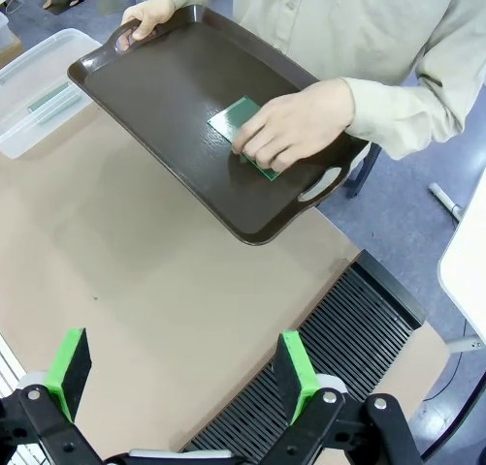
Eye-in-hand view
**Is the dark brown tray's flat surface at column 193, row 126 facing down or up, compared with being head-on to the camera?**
up

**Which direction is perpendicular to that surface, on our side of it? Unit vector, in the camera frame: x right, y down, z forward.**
(0.13, -0.35, -0.93)

